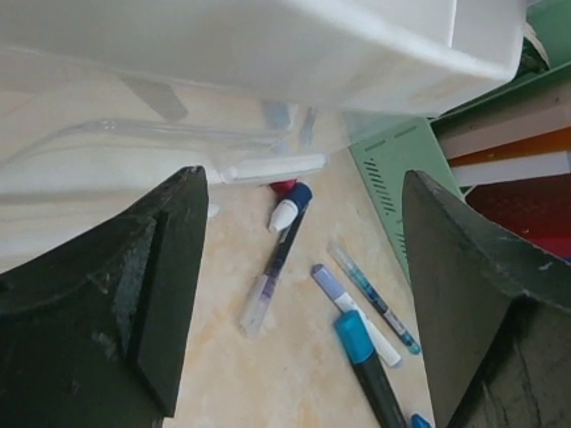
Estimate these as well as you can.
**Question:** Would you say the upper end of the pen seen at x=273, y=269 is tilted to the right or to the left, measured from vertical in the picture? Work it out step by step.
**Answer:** Ends: upper x=301, y=208; lower x=243, y=334
Result: right

